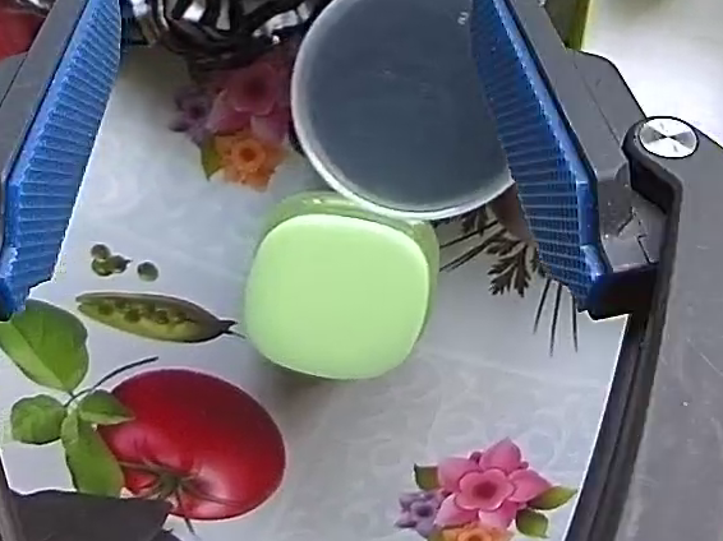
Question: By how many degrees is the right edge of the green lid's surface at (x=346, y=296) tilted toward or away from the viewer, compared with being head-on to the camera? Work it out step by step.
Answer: Normal (right, down, forward): [-0.06, 0.18, -0.98]
Result: Toward the viewer by 4 degrees.

